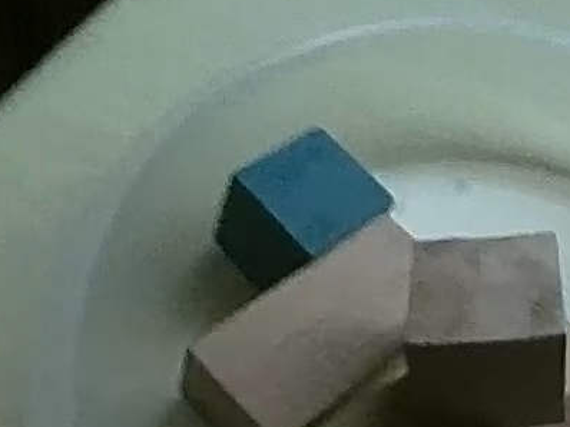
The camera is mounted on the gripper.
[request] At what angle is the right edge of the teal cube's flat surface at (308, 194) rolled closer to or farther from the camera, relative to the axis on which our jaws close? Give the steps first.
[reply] Normal (right, down, forward): (0.16, -0.50, -0.85)
Line between the fingertips: (1.00, 0.00, 0.04)
Result: Farther from the camera by 8°.
